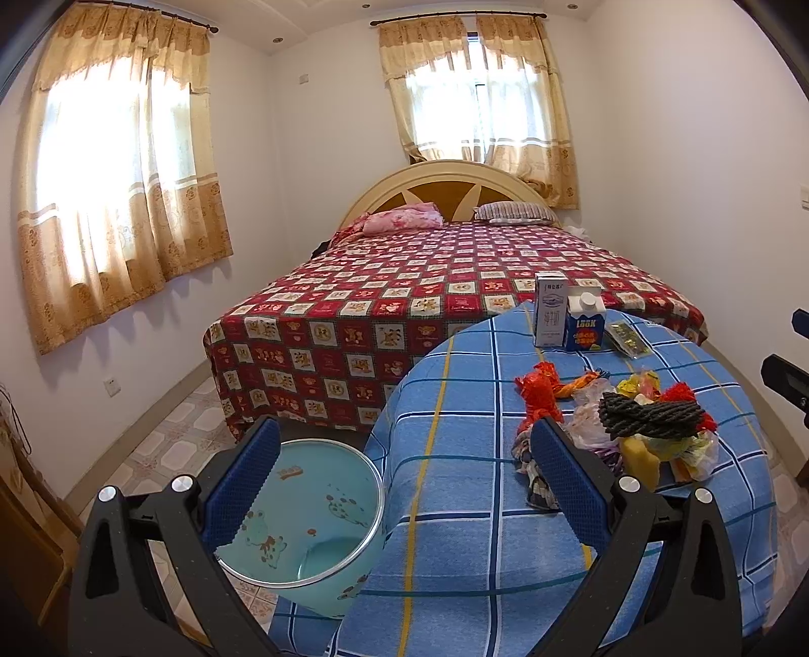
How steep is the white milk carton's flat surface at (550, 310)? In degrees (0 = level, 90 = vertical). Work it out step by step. Normal (right, down, forward): (-0.22, 0.41, -0.89)
Up: (-0.13, -0.91, -0.40)
Result: 89 deg
